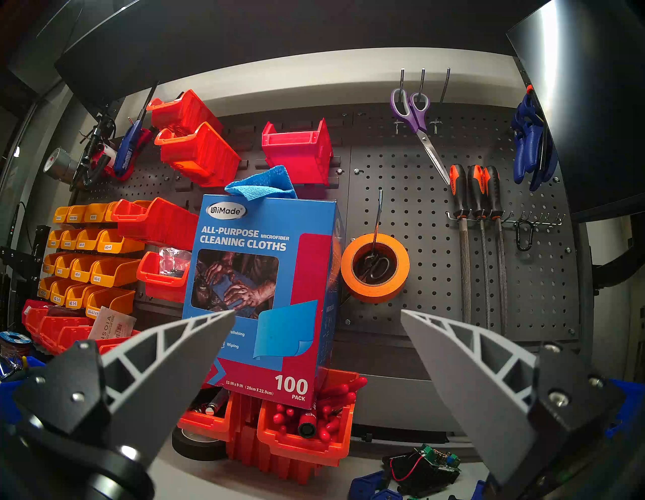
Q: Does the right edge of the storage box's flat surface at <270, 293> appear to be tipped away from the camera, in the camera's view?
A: Nope
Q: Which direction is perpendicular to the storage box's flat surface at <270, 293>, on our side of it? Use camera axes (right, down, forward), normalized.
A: [-0.14, -0.16, -0.98]
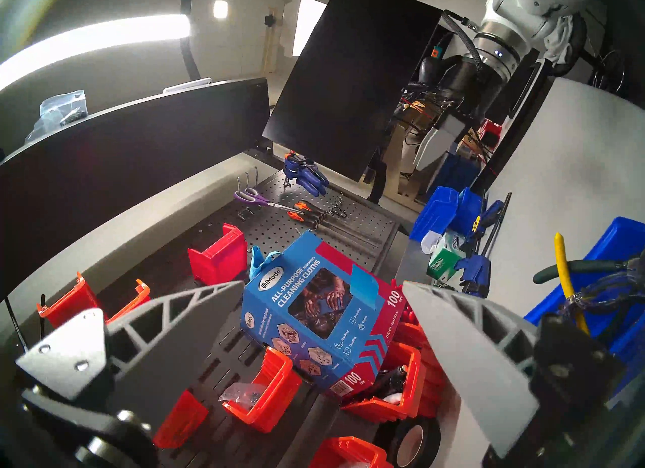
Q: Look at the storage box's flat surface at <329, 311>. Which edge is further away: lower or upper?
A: The upper edge
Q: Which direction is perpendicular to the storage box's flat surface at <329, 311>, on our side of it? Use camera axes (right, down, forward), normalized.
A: [0.28, -0.66, -0.69]
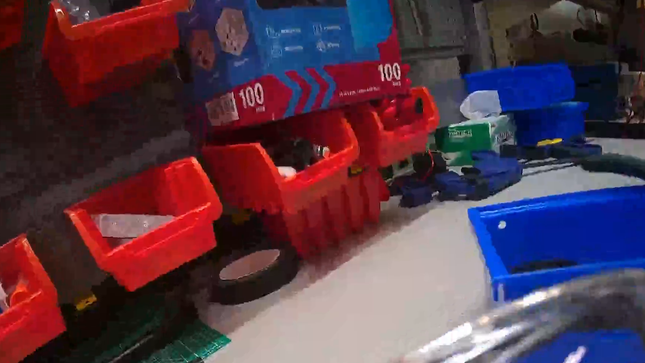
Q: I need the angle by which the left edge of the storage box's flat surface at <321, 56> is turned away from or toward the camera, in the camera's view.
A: 41 degrees toward the camera
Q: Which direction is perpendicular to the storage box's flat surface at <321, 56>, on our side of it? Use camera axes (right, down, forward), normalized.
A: [0.64, 0.00, -0.77]
